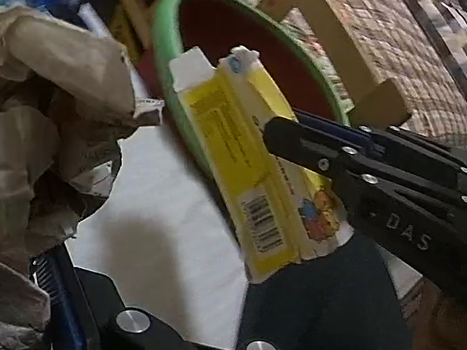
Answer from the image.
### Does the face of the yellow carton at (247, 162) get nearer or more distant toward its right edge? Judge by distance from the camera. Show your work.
Normal (right, down, forward): x=-0.53, y=0.22, z=-0.82
Result: nearer

